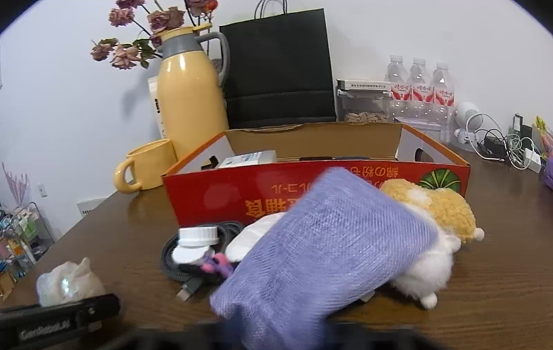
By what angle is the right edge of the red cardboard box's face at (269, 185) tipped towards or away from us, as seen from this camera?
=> 8 deg towards.
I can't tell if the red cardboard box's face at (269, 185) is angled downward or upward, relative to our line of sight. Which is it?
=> Down.
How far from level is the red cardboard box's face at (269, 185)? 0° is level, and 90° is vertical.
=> 88 deg.
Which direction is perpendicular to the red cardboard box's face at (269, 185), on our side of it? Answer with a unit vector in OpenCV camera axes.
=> [-0.11, 0.39, -0.91]
